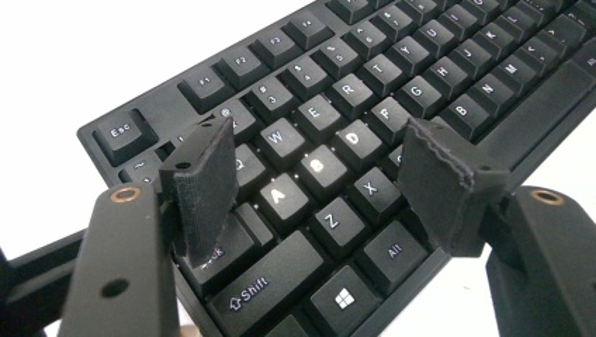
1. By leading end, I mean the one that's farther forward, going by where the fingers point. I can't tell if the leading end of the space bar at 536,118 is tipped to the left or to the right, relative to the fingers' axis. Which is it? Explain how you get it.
Ends: right 586,68; left 495,159
Axis, left to right (right, down, forward): (0.76, -0.58, 0.29)
Fingers: (0.00, -0.30, 0.95)
Result: right
